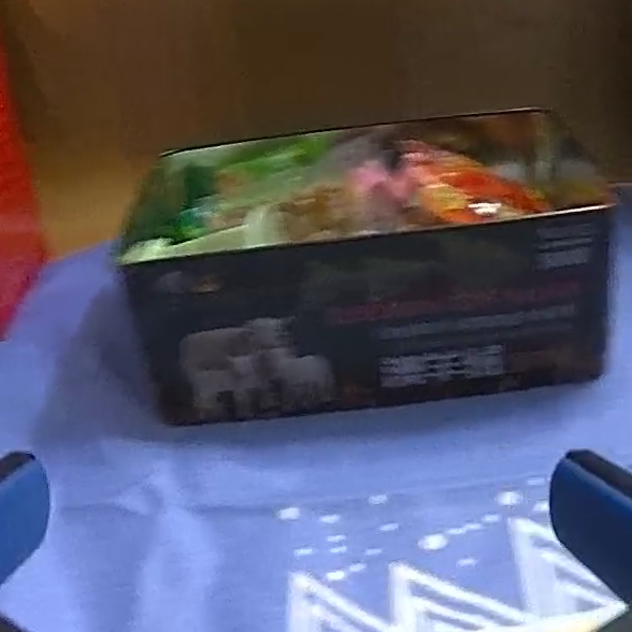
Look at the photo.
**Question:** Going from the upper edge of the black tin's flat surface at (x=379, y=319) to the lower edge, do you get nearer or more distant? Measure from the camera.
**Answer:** more distant

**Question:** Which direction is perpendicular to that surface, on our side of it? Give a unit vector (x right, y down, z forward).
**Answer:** x=0.00, y=0.54, z=-0.84

